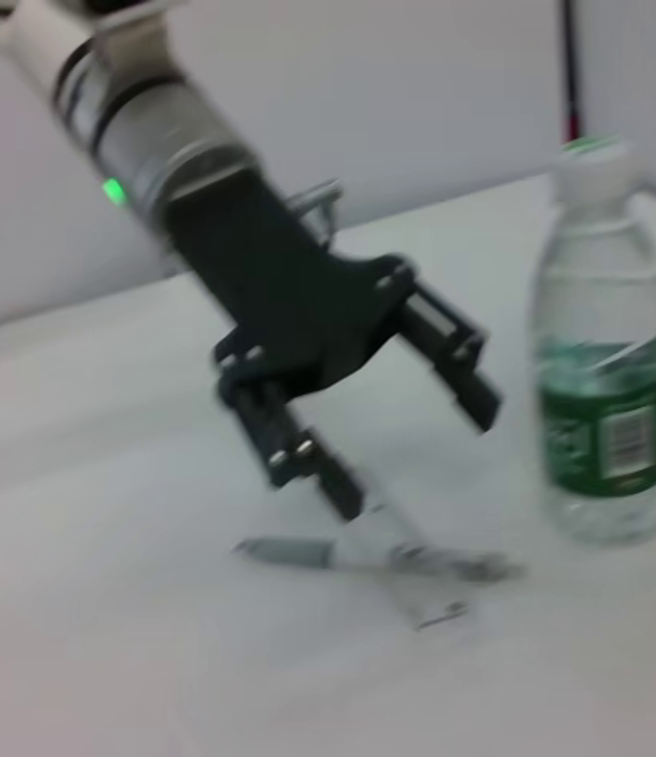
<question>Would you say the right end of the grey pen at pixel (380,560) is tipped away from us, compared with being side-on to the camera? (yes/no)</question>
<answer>No.</answer>
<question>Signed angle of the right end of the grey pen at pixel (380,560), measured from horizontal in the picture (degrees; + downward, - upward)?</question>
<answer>4</answer>
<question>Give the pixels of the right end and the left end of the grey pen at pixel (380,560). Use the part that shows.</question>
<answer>(524,570) and (236,551)</answer>
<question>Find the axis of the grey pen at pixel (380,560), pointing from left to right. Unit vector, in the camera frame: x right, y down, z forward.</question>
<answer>(0.92, 0.00, -0.39)</answer>
